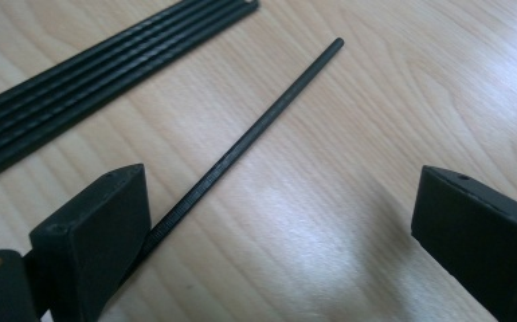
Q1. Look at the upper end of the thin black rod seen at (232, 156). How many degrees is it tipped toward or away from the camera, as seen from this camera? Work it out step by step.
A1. Ends: upper (342, 40); lower (118, 277)
Axis, lower to upper (right, down, forward): [0.63, -0.70, 0.32]
Result: 21° away from the camera.

